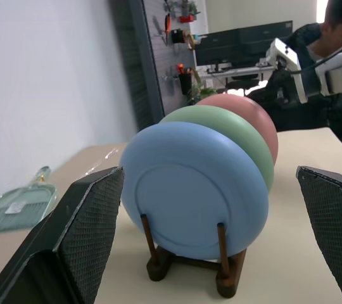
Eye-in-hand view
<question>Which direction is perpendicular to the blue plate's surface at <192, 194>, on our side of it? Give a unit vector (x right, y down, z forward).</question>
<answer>(-0.38, 0.41, -0.83)</answer>
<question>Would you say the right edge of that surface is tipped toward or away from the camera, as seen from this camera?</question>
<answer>toward the camera</answer>
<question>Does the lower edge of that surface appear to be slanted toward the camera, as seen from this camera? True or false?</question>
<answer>false</answer>
